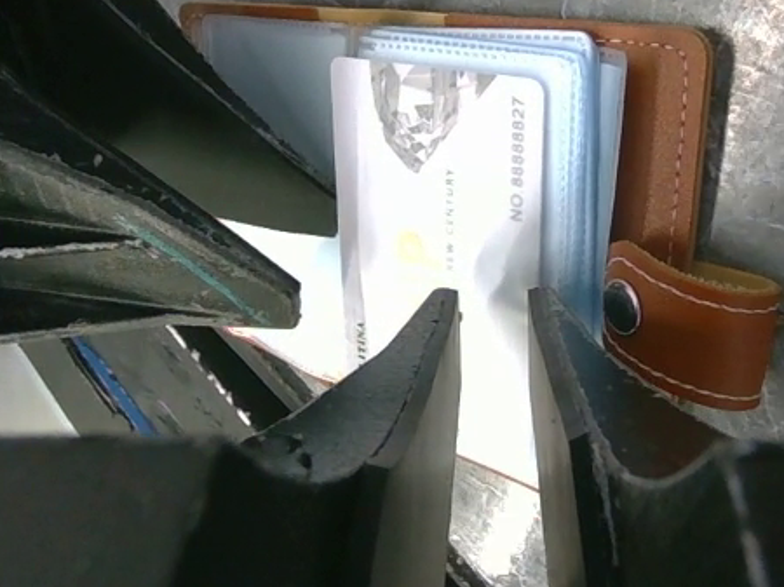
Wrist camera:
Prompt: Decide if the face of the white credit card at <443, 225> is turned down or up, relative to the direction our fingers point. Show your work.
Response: Normal (right, down, forward): x=-0.66, y=0.33, z=-0.68
Fingers: x=0.09, y=-0.83, z=0.55
Result: up

